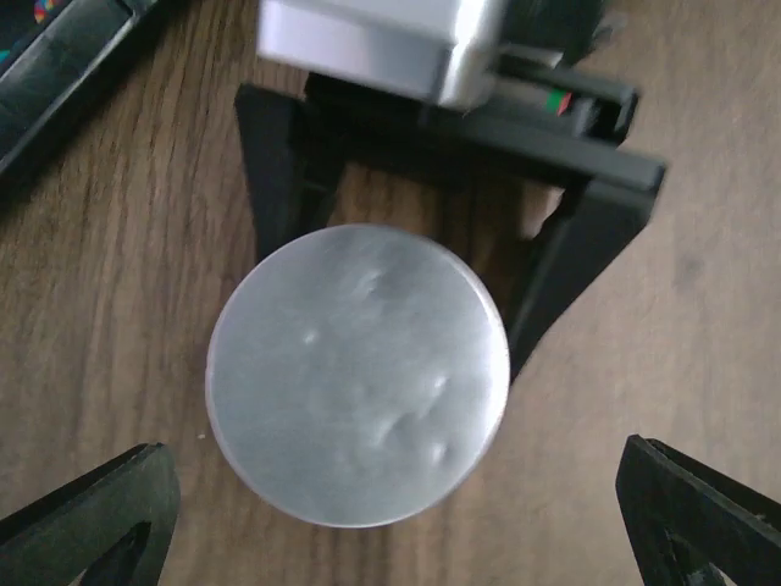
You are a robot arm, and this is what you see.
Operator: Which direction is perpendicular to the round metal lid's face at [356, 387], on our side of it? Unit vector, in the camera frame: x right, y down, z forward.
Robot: [-0.01, -0.27, -0.96]
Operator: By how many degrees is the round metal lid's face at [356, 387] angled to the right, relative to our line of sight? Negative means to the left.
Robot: -5
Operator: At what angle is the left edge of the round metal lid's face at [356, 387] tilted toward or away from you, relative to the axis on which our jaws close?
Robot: 0 deg
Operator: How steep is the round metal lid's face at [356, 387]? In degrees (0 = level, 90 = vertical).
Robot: 6 deg
